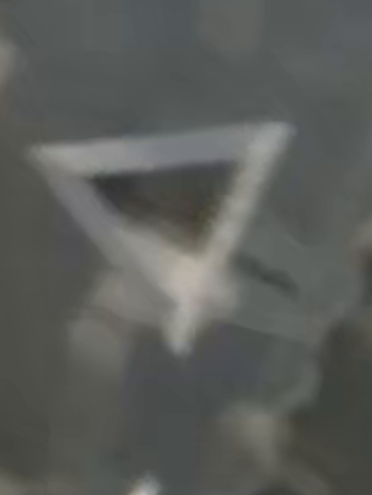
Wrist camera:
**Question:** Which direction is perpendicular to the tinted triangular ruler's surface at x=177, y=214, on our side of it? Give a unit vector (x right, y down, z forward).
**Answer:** [0.22, 0.14, -0.97]

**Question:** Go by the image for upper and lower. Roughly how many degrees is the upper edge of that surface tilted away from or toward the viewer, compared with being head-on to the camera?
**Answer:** 7 degrees toward the viewer

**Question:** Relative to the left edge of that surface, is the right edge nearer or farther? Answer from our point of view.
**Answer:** farther

